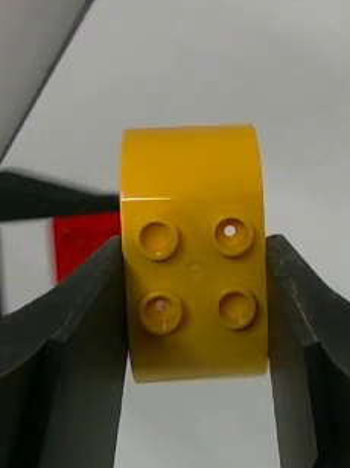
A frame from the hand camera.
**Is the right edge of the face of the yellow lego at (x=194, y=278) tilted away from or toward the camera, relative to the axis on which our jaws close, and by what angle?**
3 deg away

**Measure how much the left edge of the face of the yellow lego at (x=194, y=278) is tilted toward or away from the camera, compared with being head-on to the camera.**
0 deg

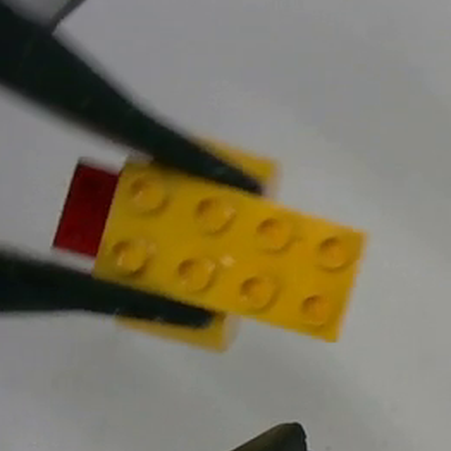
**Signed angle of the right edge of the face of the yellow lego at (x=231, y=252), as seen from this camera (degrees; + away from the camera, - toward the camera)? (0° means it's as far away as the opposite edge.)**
-10

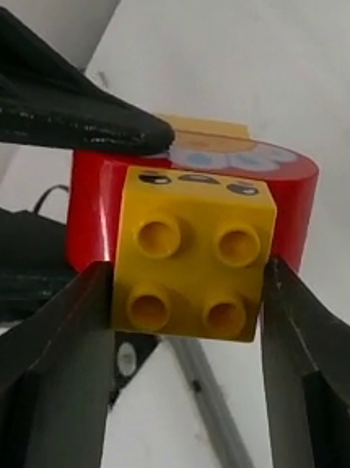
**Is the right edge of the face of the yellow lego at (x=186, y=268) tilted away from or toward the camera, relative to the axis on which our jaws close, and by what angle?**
3 deg away

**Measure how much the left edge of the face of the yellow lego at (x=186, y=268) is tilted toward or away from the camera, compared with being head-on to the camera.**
1 deg toward

